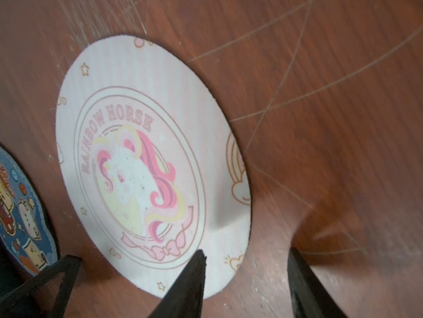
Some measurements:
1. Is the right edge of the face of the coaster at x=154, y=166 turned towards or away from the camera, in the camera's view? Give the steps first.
Normal (right, down, forward): [-0.53, 0.25, -0.81]
Result: towards
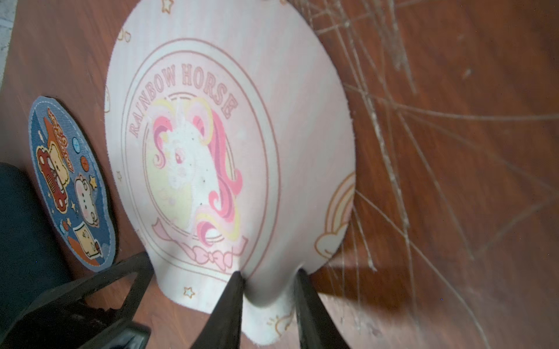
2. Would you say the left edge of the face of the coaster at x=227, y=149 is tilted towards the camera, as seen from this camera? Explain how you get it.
Normal (right, down, forward): [-0.43, 0.22, -0.87]
Result: no
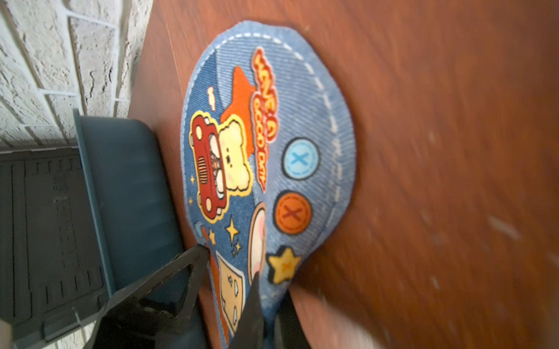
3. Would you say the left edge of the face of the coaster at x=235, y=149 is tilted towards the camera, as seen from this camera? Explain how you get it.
Normal (right, down, forward): [-0.73, 0.17, -0.66]
Result: no
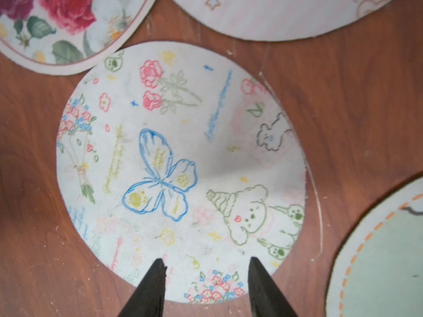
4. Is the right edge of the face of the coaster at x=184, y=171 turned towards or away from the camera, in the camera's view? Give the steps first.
Normal (right, down, forward): [-0.19, 0.18, -0.96]
Result: towards
